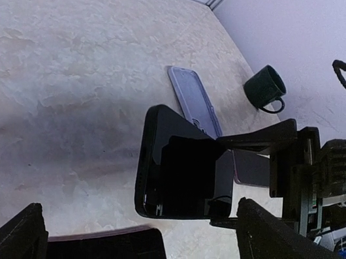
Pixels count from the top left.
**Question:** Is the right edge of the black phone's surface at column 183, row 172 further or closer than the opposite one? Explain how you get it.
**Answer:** Normal (right, down, forward): (0.84, -0.09, -0.54)
Result: further

